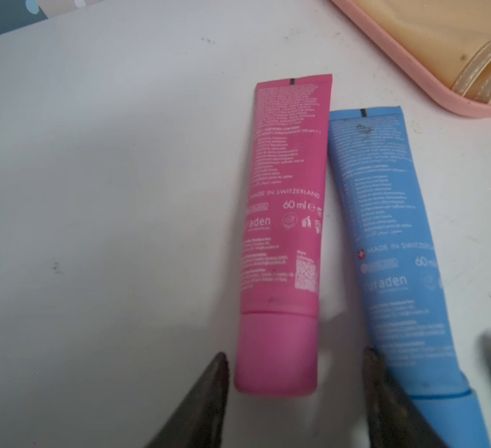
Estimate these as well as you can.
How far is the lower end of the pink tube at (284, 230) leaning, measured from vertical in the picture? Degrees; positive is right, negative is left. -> -2
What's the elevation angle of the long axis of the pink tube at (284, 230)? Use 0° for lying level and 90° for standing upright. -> 8 deg
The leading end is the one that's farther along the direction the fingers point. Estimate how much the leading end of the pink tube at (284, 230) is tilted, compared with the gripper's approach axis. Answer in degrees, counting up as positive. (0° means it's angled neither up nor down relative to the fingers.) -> 33
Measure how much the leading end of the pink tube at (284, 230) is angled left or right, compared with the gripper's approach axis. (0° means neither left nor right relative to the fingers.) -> 2 deg right
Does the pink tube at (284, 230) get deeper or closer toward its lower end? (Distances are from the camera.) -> closer
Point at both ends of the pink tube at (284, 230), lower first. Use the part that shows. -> (277, 396) and (291, 71)
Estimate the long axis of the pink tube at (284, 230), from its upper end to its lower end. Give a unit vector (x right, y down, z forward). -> [-0.11, 0.87, -0.47]
